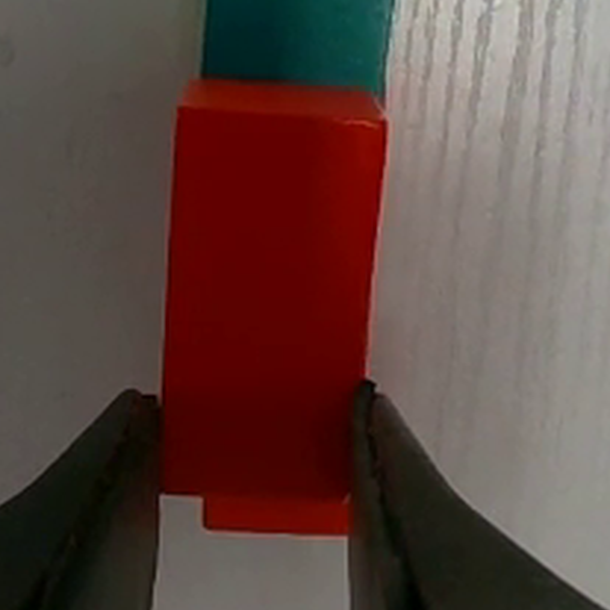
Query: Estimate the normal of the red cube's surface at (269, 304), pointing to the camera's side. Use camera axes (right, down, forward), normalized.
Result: (0.02, 0.31, -0.95)
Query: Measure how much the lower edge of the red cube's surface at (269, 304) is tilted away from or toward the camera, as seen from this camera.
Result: away by 18°
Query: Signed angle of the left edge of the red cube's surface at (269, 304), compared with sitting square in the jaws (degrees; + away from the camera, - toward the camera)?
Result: -1
